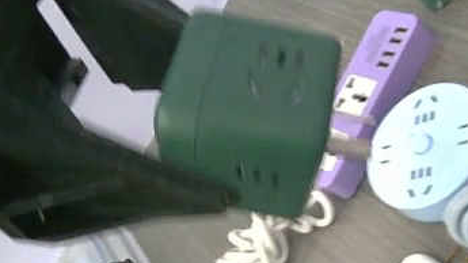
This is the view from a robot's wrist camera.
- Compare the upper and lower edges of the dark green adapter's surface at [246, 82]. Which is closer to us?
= Lower.
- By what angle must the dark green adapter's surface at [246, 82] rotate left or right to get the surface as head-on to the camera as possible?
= Turn it 2° left.
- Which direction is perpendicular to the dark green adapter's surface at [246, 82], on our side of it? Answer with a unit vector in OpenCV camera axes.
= x=0.00, y=-0.56, z=-0.83
